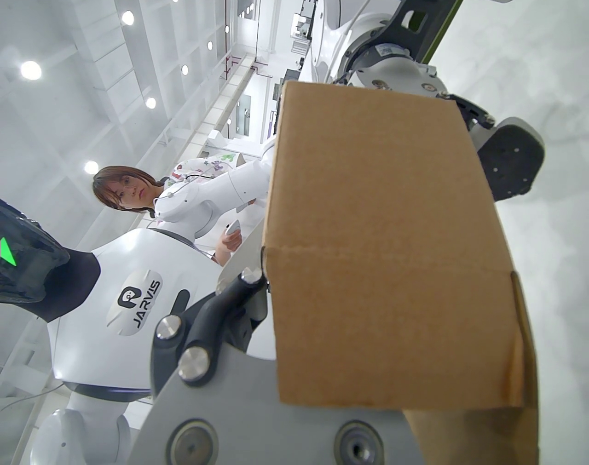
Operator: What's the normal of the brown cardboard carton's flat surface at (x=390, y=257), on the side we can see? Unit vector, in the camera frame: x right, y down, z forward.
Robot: x=0.05, y=-0.34, z=-0.94
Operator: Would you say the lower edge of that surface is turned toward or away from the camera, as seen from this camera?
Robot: toward
